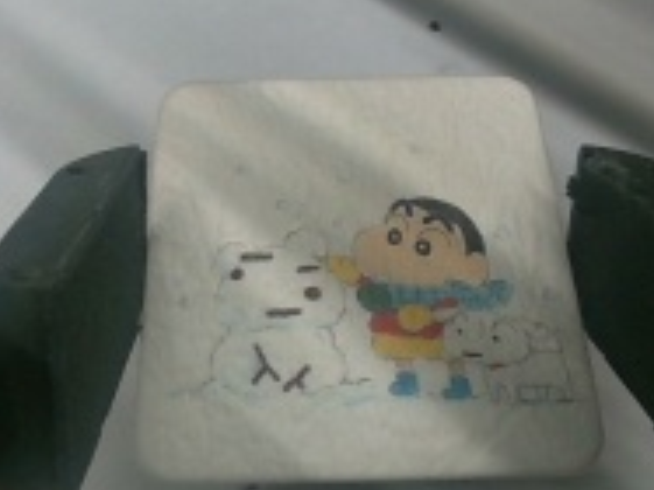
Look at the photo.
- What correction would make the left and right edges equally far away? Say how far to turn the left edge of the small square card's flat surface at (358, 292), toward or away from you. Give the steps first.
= Normal (right, down, forward): x=0.02, y=-0.34, z=-0.94
Result: turn it 4° away from me
